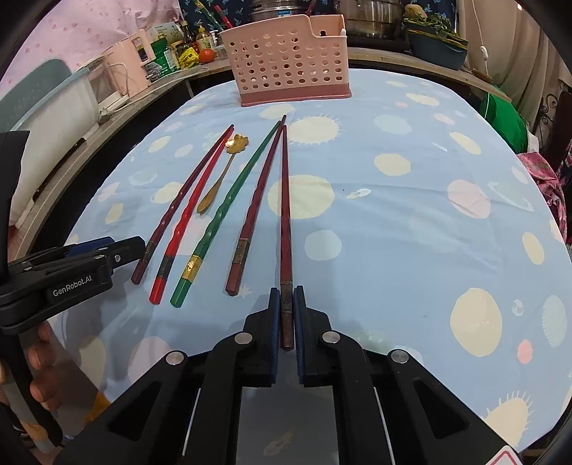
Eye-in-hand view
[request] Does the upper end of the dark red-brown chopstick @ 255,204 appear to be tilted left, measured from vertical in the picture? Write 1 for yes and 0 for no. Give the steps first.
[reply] Ends: upper 284,114; lower 230,295
Result: 0
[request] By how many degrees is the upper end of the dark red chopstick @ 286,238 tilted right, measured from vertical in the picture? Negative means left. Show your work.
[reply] Ends: upper 284,125; lower 287,350
Result: -1
